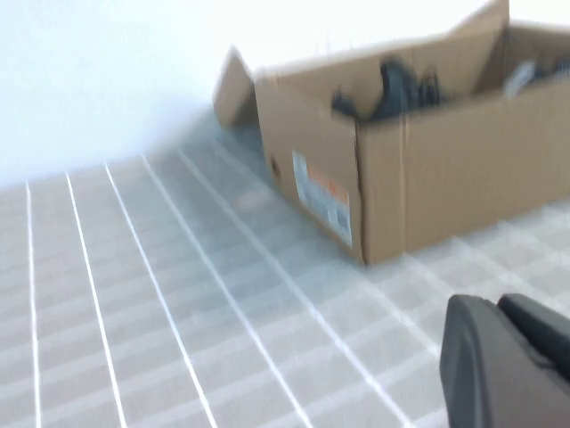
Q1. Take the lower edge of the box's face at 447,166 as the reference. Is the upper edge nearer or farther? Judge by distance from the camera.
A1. Nearer

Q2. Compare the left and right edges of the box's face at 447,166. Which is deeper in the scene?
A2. Right

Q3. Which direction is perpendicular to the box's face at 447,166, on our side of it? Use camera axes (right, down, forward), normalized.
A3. (0.38, 0.45, -0.81)

